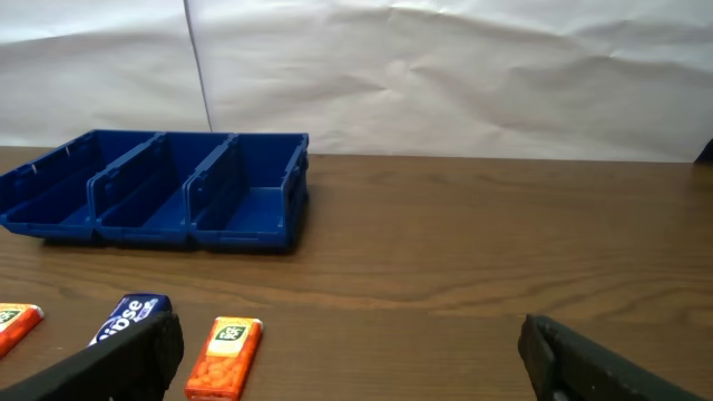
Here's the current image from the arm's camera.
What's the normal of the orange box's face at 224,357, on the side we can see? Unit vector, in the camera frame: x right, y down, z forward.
(-0.01, -0.86, -0.50)
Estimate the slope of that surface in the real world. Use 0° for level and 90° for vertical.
1 degree.
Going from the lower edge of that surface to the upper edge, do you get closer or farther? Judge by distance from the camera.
Farther.
